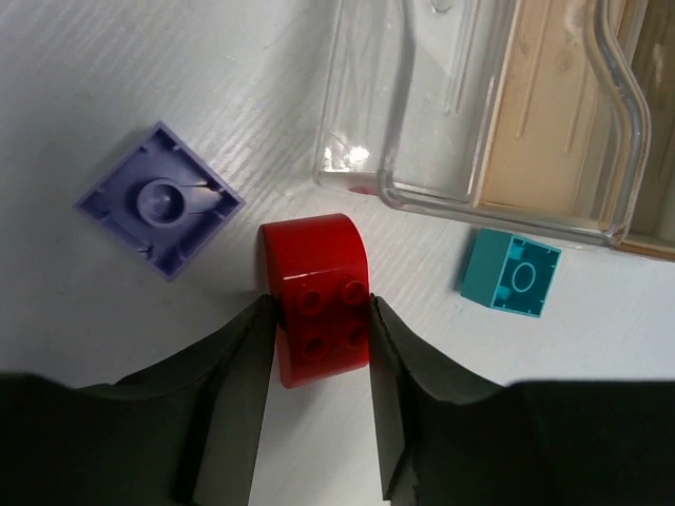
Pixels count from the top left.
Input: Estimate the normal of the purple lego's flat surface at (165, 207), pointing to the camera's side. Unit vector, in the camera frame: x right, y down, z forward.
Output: x=0.41, y=0.18, z=-0.89
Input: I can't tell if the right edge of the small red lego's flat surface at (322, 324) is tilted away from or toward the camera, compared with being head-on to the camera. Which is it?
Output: Away from the camera
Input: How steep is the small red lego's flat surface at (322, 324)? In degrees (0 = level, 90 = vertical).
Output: 5 degrees
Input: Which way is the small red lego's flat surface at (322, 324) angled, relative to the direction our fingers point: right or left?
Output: Right
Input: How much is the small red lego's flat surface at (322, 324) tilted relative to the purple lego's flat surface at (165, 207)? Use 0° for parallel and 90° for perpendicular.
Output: 6 degrees
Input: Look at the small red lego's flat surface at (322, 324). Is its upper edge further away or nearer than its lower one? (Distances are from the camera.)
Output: Nearer
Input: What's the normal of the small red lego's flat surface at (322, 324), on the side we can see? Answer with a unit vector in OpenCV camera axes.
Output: x=0.33, y=0.25, z=-0.91
